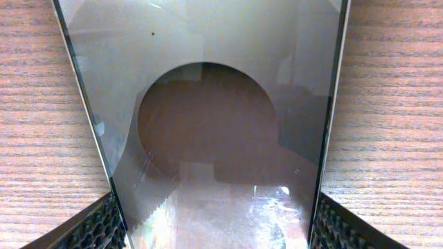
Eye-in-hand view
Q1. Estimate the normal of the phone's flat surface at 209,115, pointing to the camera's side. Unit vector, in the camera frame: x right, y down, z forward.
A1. x=-0.03, y=0.34, z=-0.94

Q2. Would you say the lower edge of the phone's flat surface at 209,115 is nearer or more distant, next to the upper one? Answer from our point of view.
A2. More distant.

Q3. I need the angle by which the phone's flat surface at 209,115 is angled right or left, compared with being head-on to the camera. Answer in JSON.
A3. {"direction": "left", "degrees": 5}

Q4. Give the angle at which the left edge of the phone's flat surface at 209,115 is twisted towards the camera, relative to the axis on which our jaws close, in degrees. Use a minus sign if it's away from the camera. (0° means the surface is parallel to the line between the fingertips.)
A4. -1

